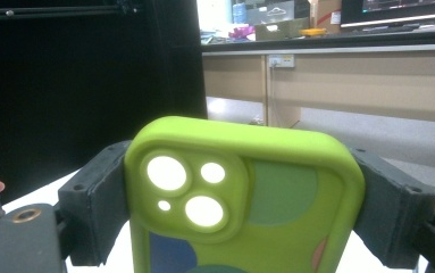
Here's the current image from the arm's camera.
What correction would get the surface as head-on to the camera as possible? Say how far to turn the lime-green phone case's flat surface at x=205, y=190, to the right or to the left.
turn it 7 degrees right
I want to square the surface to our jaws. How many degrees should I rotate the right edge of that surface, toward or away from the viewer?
turn it 6 degrees away from the viewer
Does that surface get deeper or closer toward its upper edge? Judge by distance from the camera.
closer
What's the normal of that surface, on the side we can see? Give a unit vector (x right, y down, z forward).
(-0.07, 0.28, -0.96)
